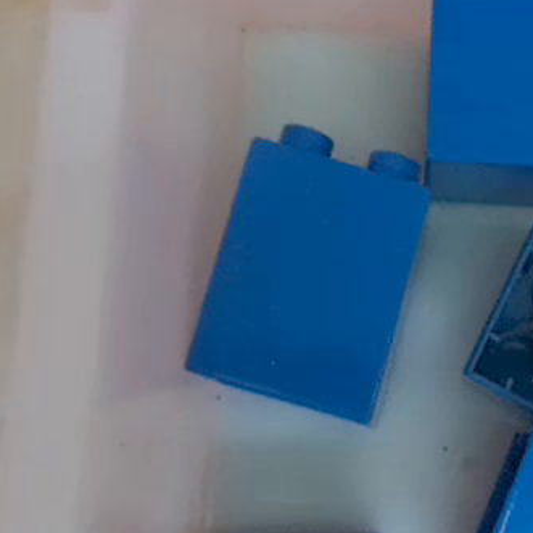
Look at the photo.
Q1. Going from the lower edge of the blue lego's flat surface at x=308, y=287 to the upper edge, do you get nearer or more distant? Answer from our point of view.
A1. more distant

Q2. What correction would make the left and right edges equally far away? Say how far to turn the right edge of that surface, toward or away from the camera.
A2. turn it away from the camera by 6 deg

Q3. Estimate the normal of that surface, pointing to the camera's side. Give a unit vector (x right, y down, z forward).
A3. [-0.13, -0.16, -0.98]

